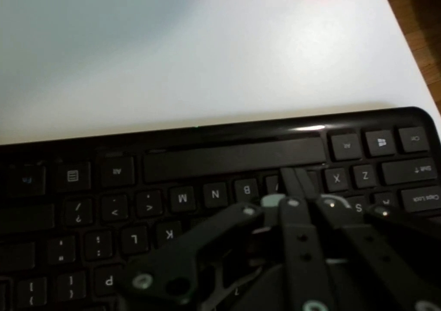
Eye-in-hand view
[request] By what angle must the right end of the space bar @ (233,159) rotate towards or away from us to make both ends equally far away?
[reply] Turn it towards us by 8 deg
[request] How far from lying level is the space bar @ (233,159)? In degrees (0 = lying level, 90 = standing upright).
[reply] 0 deg
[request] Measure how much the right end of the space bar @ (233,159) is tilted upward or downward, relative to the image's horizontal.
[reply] Up by 7 deg
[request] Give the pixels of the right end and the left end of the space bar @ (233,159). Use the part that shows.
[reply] (324,148) and (143,170)
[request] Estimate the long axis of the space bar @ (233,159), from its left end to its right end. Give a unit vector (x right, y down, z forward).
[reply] (0.99, -0.12, 0.09)
